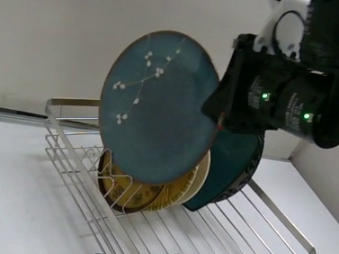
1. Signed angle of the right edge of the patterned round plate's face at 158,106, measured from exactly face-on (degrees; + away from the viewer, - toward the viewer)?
-27
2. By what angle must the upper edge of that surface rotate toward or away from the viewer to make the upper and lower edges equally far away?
Turn it toward the viewer by 7°
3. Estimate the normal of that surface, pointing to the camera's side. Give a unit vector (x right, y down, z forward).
(-0.42, -0.06, -0.91)
